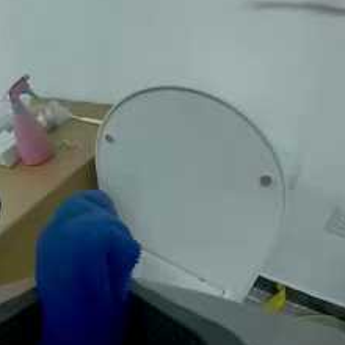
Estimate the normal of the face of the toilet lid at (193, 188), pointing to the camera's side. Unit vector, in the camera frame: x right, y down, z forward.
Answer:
[-0.44, 0.54, -0.71]
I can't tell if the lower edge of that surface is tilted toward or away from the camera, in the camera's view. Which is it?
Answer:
away
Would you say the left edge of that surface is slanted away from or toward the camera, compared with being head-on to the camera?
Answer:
away
